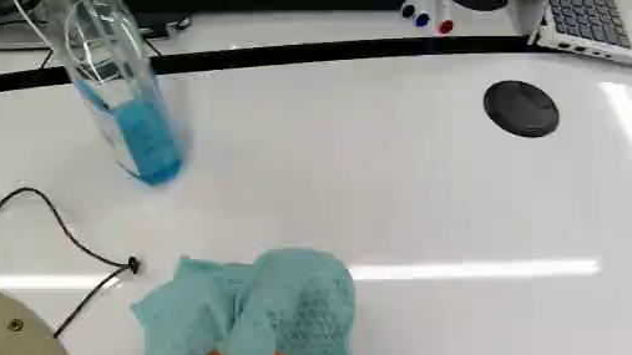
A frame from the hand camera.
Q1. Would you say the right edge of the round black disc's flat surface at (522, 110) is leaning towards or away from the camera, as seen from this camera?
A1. Away.

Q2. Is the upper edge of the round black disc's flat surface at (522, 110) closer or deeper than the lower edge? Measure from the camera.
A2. Deeper.

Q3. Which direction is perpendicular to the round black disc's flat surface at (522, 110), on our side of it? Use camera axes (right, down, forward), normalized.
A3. x=0.14, y=-0.63, z=-0.76

